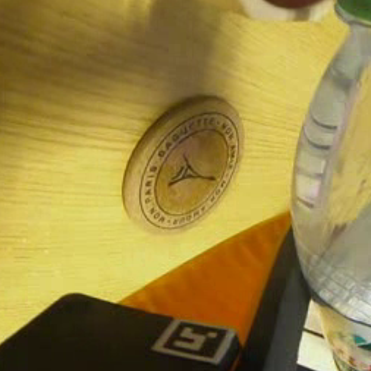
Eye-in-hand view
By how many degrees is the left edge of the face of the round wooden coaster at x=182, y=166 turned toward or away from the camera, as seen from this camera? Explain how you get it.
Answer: Normal (right, down, forward): (0.73, 0.33, -0.60)
Result: 50 degrees toward
